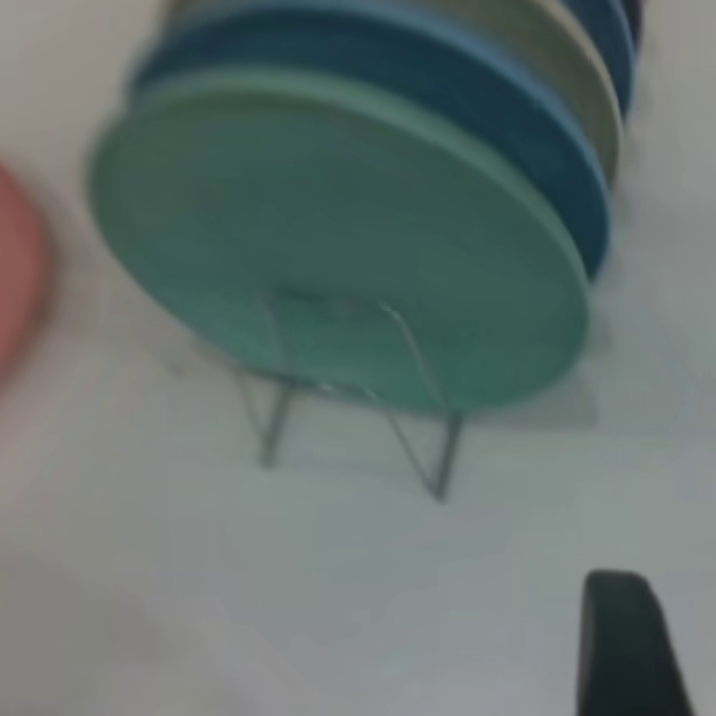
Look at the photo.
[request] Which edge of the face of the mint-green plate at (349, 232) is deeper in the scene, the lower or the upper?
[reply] the lower edge
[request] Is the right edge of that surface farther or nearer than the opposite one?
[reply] nearer
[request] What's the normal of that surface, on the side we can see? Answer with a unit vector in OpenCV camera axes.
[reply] [-0.30, 0.84, -0.45]
